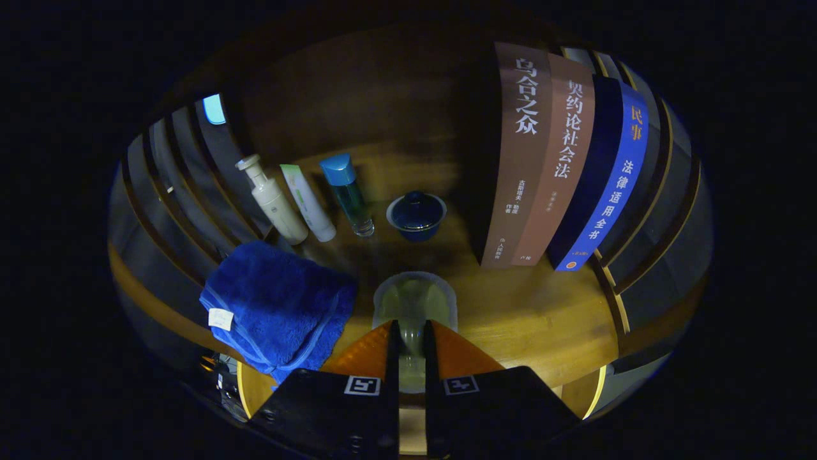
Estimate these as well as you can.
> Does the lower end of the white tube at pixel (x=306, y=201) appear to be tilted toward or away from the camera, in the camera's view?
Away.
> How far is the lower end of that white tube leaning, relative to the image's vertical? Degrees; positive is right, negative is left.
29
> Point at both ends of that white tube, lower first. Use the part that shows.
(x=330, y=239) and (x=286, y=162)
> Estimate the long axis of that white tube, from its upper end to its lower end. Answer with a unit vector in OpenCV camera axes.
[0.18, 0.75, 0.63]
